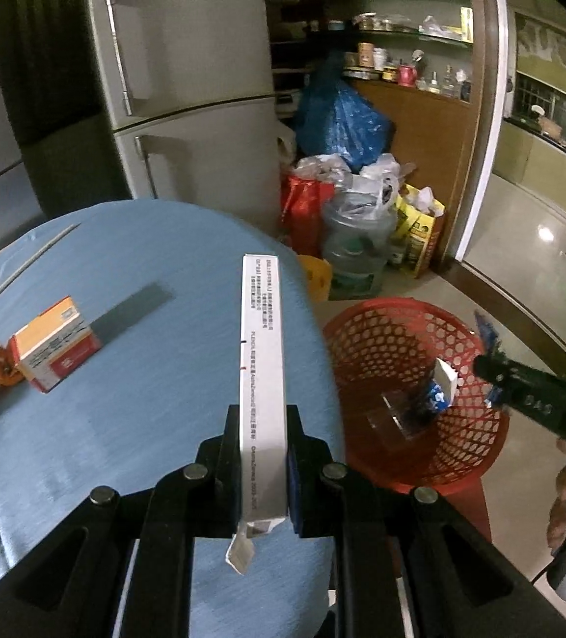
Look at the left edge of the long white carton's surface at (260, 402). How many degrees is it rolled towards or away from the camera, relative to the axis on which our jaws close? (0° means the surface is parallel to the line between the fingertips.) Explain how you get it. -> Normal (right, down, forward): x=0.14, y=-0.49, z=-0.86
Line between the fingertips: x=1.00, y=0.01, z=0.10
Result: Towards by 3°
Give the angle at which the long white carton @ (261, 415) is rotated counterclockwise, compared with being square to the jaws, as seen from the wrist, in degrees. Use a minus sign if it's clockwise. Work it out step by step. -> Ends: upper (263, 254); lower (258, 575)
Axis, lower to upper (right, down, forward): x=-0.02, y=-0.88, z=0.47
Fingers: x=-0.09, y=-0.21, z=0.97
Result: -1
